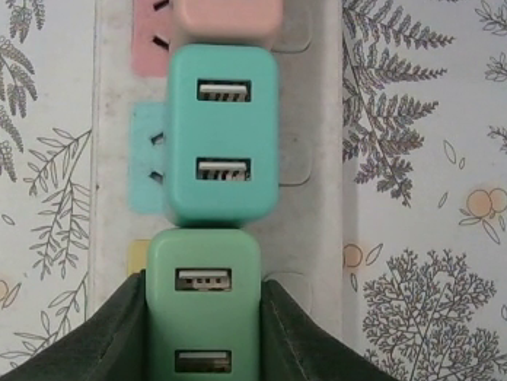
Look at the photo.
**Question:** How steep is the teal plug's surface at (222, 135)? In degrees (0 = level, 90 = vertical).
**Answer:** 1°

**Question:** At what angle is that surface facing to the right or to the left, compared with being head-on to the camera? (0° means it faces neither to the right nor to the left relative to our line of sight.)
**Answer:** Right by 6°

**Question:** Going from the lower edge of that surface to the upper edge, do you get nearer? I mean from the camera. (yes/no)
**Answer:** No

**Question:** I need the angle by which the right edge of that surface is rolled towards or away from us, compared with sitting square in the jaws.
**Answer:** Away by 5°

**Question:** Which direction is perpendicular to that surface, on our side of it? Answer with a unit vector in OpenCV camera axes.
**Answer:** [0.15, -0.11, -0.98]

